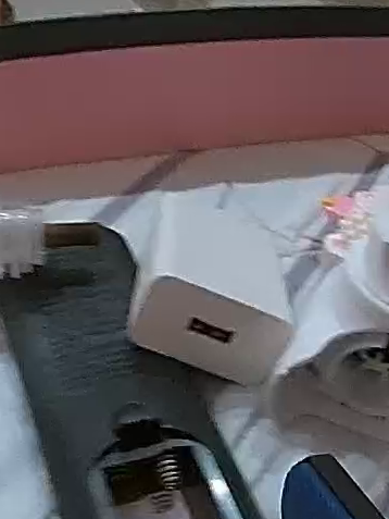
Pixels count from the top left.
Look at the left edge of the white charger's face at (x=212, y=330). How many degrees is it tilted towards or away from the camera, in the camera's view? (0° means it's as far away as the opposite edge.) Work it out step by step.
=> Normal (right, down, forward): x=0.03, y=0.47, z=-0.88
Result: 3° towards the camera
